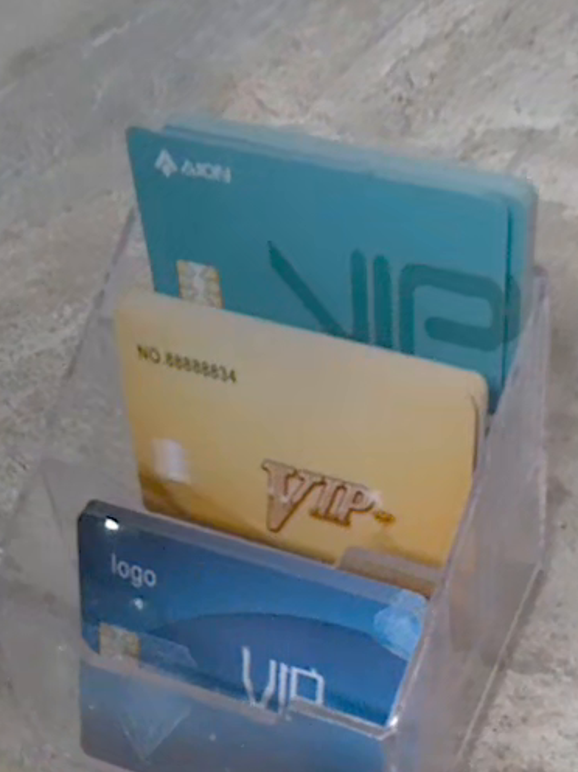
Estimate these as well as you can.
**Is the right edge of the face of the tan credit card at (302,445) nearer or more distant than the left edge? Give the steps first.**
Normal (right, down, forward): (-0.50, -0.06, -0.86)
Result: Nearer

